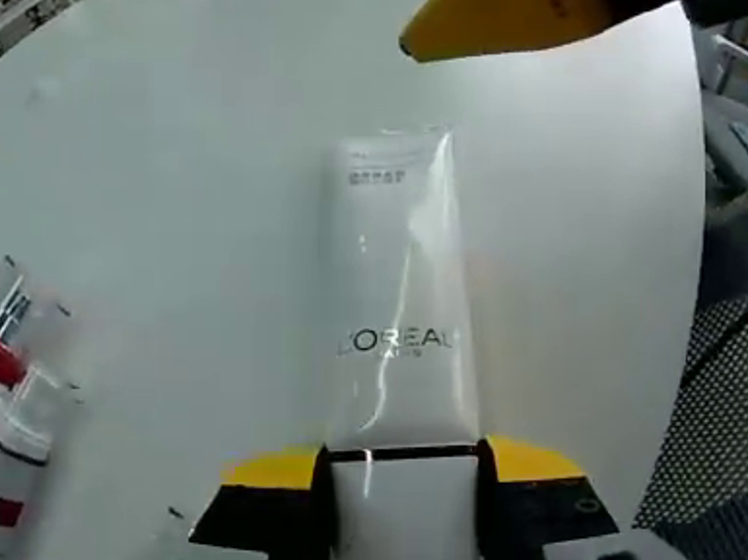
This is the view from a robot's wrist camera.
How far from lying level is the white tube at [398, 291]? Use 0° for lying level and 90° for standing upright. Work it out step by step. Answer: Ends: upper [391, 132]; lower [405, 449]
Axis, lower to upper (right, down, forward): (0.00, -0.85, 0.53)
Up: (-0.06, -0.53, -0.85)
Result: 0 deg.
